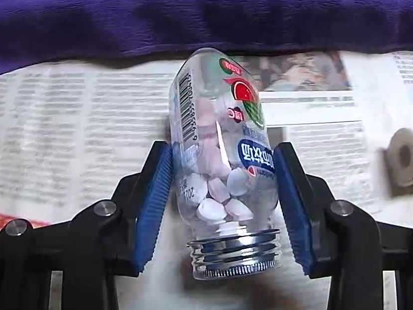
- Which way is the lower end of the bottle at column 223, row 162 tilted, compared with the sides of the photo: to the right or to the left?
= Right.
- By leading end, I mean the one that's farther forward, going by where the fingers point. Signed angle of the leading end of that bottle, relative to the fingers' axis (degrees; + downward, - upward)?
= -44
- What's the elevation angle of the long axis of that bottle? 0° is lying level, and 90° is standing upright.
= 4°.
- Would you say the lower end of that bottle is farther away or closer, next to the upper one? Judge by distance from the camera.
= Closer.
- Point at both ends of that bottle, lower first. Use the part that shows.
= column 240, row 275 and column 206, row 48
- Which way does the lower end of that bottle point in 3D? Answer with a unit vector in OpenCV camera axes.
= [0.12, 0.96, -0.27]
